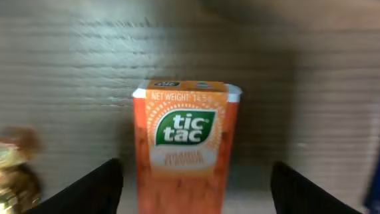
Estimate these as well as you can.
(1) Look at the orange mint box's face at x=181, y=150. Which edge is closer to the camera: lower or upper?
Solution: Upper.
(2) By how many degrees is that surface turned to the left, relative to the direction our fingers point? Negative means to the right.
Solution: -6
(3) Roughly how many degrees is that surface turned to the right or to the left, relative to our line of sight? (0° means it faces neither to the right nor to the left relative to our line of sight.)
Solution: 0°.
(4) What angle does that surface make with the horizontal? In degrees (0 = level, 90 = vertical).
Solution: 2°.
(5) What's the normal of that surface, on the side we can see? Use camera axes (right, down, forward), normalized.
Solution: [0.03, 0.31, -0.95]
